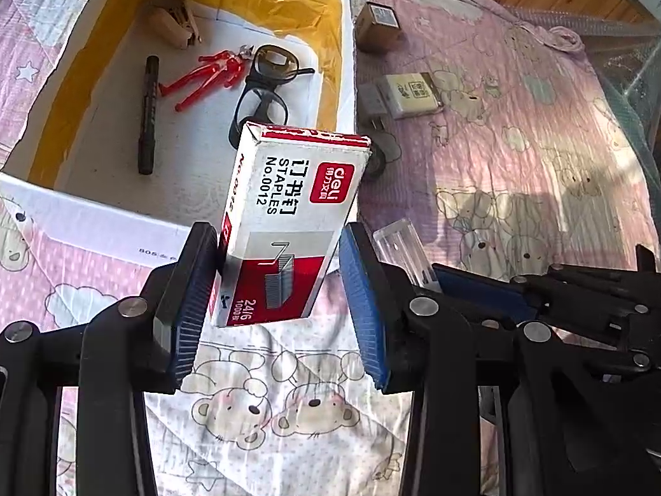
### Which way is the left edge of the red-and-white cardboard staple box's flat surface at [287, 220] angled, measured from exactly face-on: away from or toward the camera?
Toward

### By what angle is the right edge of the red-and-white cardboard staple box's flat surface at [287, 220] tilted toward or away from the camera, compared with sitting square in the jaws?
Away by 19°

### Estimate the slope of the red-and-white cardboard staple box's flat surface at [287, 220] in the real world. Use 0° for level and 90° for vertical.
50°

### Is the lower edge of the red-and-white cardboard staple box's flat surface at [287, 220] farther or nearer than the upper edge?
Farther

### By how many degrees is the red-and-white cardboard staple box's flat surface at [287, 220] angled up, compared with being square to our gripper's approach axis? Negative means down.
-5

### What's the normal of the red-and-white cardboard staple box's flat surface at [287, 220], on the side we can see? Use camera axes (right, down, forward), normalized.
[0.44, 0.57, -0.70]

